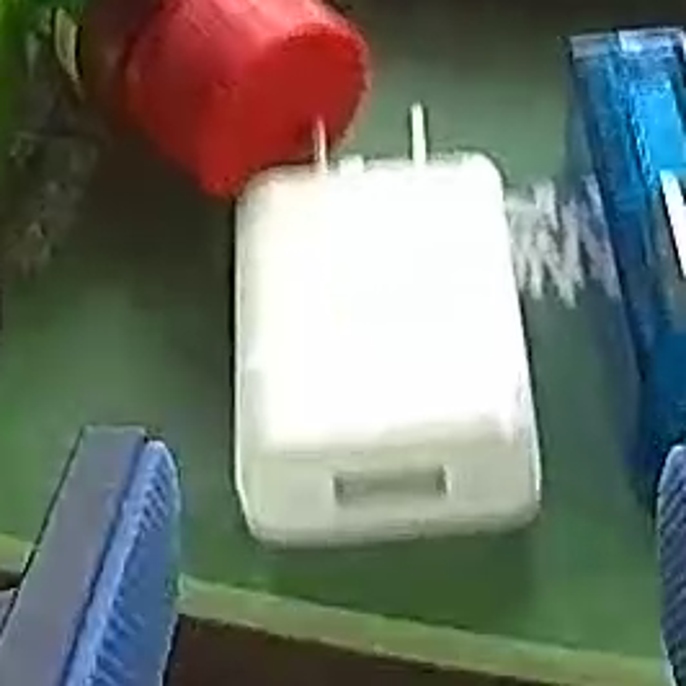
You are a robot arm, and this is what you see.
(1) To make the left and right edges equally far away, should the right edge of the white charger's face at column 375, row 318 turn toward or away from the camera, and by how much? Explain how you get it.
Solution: Normal (right, down, forward): x=-0.08, y=-0.58, z=-0.81
Result: Turn it away from the camera by 4 degrees.
